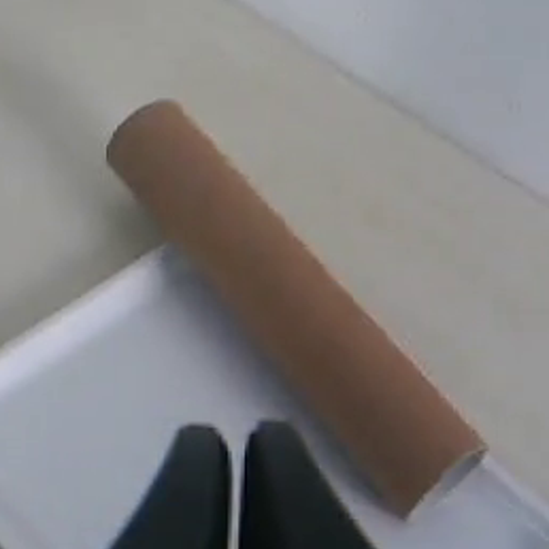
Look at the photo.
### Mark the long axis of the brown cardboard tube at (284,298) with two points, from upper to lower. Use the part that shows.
(131,116) and (443,487)

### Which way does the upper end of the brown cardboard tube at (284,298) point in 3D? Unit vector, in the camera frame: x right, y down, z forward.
[-0.60, -0.71, 0.36]

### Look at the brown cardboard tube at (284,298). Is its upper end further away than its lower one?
yep

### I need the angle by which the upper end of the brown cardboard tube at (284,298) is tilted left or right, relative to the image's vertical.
left by 40°

